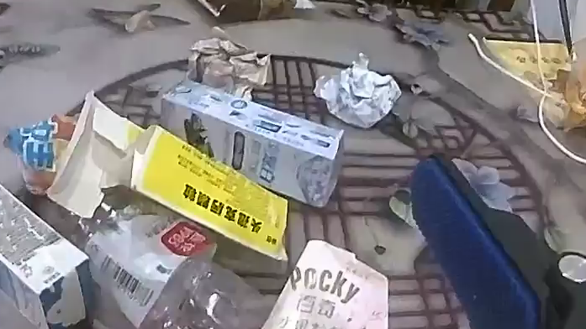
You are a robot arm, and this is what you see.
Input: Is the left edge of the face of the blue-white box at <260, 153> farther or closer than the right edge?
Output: farther
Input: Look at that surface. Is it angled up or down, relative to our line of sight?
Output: down
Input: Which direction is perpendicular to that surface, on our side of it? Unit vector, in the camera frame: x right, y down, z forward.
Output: x=-0.40, y=0.52, z=-0.76
